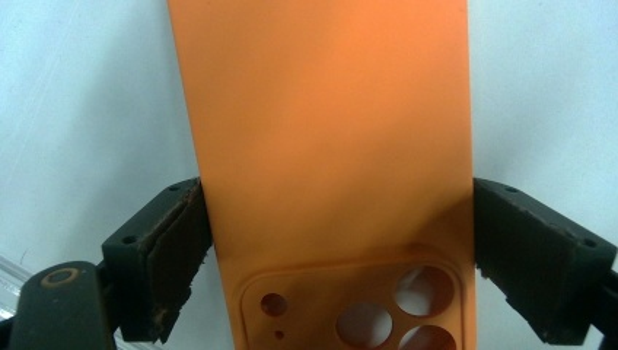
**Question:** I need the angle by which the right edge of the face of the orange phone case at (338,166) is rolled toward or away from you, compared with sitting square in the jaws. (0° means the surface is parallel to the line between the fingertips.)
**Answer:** Toward me by 1 deg.

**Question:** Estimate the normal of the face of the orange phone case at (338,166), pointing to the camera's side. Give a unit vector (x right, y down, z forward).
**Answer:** (-0.02, 0.16, -0.99)

